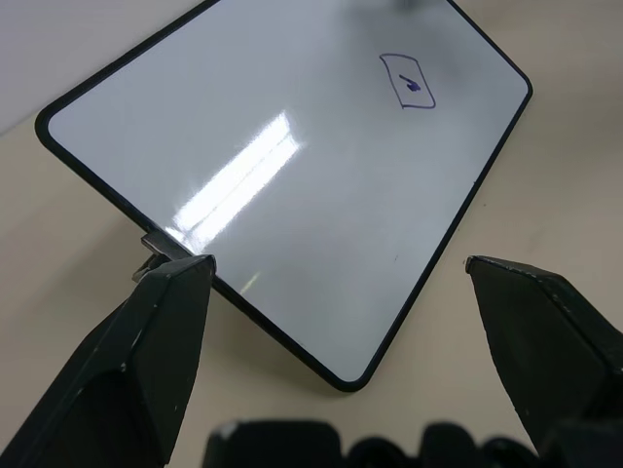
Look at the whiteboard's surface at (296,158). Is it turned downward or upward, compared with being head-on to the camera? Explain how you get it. Normal (right, down, forward): (0.37, -0.24, -0.90)
Result: Up.
